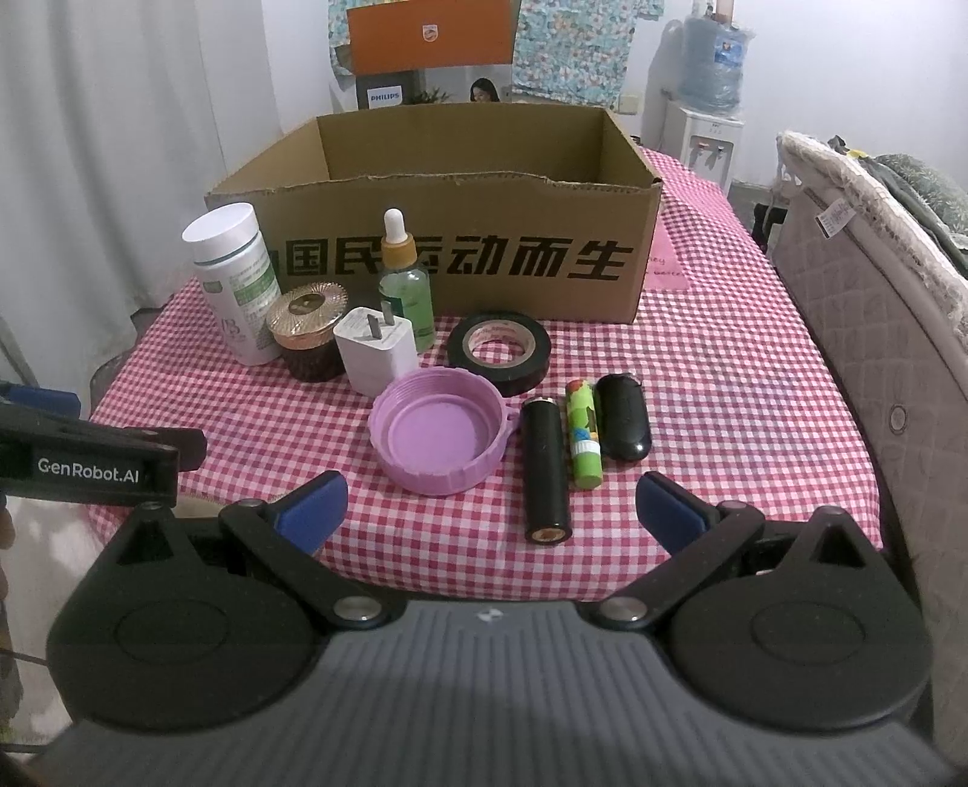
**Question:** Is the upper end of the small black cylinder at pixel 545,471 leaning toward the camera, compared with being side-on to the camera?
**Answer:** No

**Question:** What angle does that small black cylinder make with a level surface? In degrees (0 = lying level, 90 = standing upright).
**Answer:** 1 degree

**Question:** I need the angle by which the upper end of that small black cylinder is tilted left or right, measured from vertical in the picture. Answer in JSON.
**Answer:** {"direction": "left", "degrees": 4}

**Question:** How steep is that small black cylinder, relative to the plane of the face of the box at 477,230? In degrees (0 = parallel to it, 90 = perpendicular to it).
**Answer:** 85 degrees

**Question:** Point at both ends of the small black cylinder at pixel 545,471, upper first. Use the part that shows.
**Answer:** 539,398 and 550,544

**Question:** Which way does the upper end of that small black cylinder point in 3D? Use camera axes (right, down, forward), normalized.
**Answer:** [0.02, -0.75, 0.67]

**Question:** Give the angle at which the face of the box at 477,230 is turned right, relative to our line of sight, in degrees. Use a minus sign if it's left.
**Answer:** -7

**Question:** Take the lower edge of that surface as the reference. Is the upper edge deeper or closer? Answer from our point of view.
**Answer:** Closer

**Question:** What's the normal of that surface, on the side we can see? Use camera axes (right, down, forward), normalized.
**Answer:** [-0.09, 0.77, -0.63]

